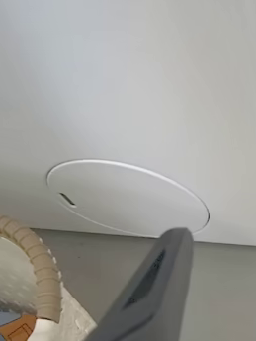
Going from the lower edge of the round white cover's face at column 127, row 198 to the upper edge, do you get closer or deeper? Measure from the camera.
Closer
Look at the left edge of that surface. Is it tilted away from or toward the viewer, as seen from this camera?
Away
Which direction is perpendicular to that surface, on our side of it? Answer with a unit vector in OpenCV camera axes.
(-0.28, 0.84, -0.46)
